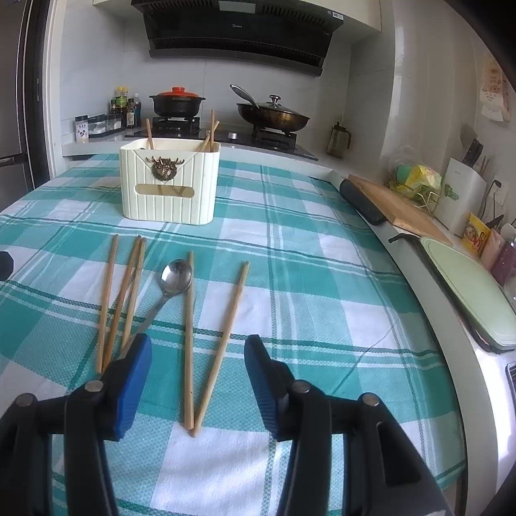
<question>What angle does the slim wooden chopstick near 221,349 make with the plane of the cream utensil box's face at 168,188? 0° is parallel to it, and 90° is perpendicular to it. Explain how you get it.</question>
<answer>Ends: upper 246,261; lower 192,436
Axis, lower to upper (right, down, forward): (0.10, -0.54, 0.84)
Other normal: (0.09, 0.59, -0.80)
Result: 79°.</answer>
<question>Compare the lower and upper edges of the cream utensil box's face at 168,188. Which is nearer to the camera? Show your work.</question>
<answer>Normal (right, down, forward): (0.09, 0.59, -0.80)
Result: The upper edge.</answer>
